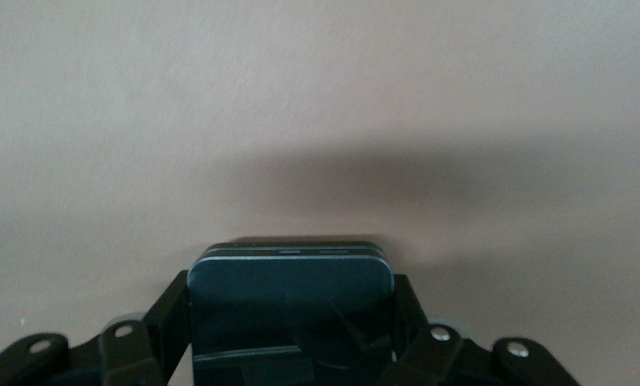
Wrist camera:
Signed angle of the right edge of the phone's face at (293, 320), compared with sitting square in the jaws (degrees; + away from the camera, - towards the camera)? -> -1
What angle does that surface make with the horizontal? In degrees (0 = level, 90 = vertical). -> 0°
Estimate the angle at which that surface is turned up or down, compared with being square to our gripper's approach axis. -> up by 3°
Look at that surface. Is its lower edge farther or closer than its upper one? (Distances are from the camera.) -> farther
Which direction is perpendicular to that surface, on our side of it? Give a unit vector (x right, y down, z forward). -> (-0.01, 0.18, -0.98)
